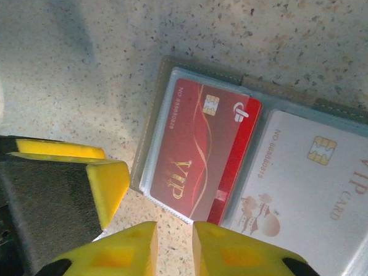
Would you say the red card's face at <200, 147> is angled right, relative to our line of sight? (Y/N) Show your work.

Normal (right, down, forward): (-0.54, 0.09, -0.83)
Result: N

